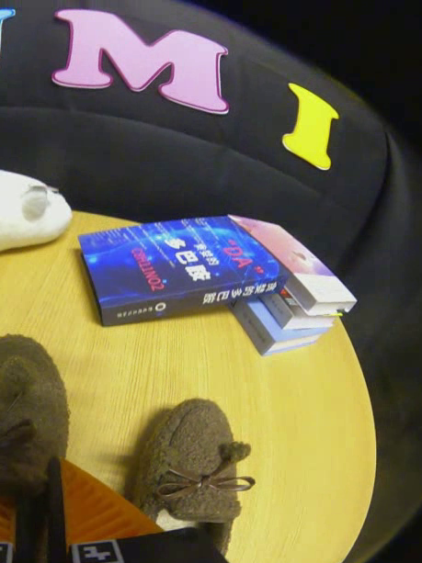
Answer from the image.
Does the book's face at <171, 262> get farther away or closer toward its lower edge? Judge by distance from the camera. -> Closer.
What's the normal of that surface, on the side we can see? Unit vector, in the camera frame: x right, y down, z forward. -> (0.17, -0.74, -0.66)
